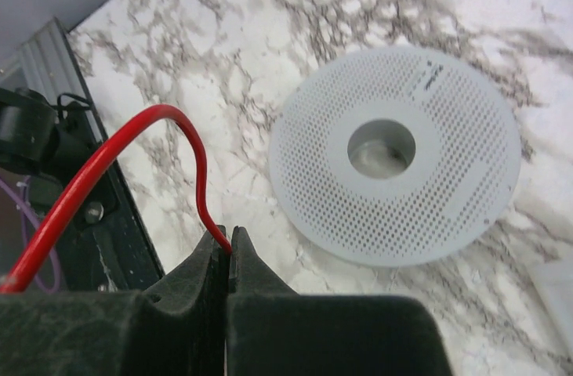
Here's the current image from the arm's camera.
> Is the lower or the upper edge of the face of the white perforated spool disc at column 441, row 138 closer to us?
the lower edge
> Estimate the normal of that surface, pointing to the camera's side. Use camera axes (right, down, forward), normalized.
(-0.21, -0.24, -0.95)
